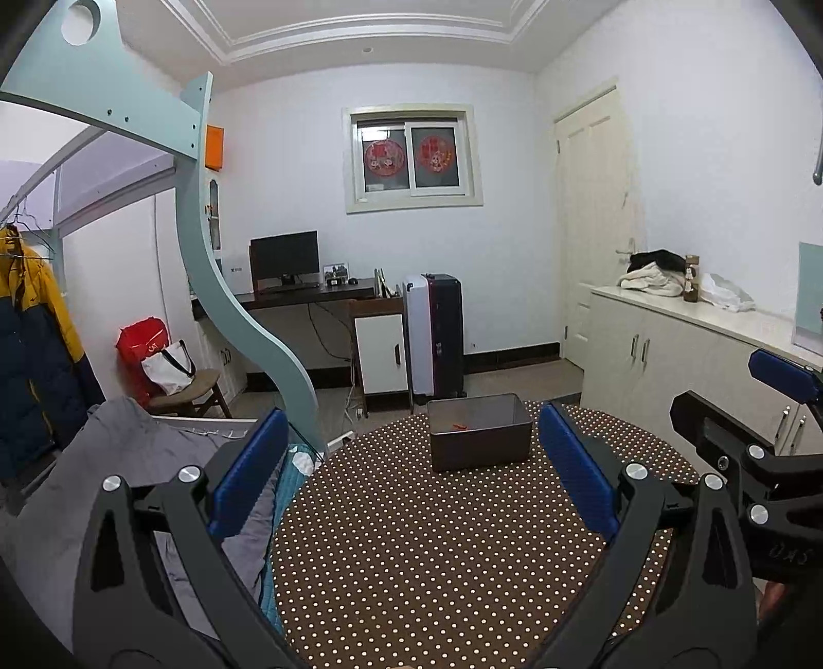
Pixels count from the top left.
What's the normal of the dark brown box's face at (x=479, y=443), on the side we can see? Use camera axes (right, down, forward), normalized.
[0.00, 0.27, -0.96]

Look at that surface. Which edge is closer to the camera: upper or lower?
Upper.

